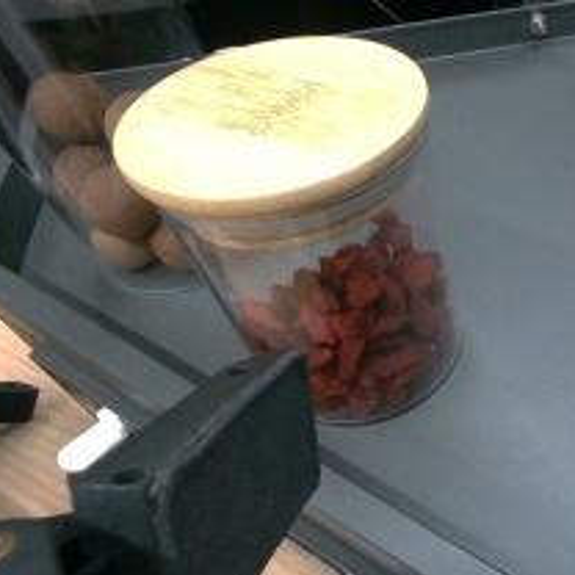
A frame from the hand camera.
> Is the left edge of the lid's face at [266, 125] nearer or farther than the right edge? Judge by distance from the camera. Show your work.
Normal (right, down, forward): (-0.31, -0.68, -0.66)
Result: farther
